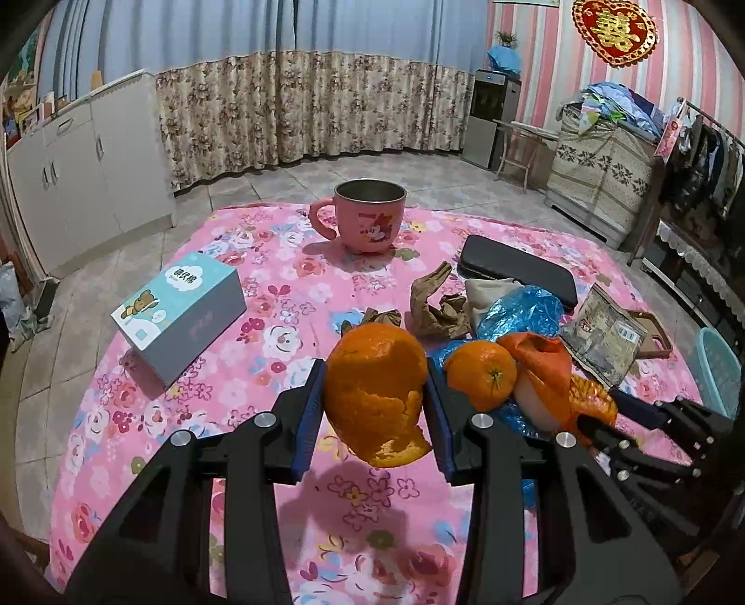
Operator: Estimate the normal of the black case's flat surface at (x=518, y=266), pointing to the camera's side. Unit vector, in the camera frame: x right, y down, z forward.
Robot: (0.06, -0.72, -0.69)
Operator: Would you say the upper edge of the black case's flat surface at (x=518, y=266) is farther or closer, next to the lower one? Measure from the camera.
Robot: Farther
